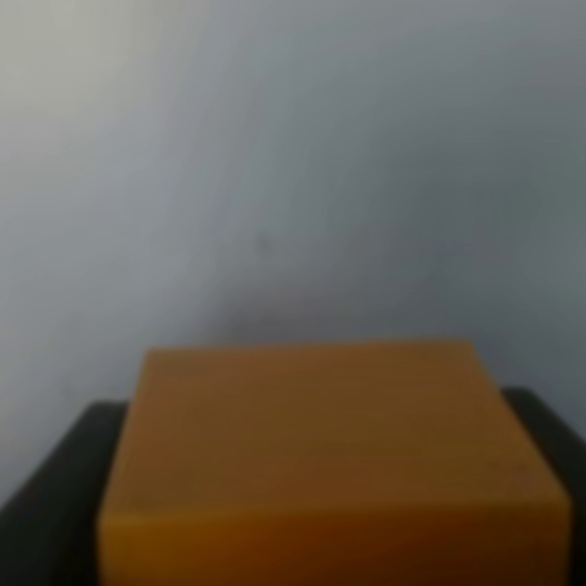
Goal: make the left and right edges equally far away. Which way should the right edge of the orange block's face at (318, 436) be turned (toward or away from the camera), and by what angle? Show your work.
Normal (right, down, forward): x=0.01, y=-0.92, z=-0.40
Result: Turn it 2° toward the camera.

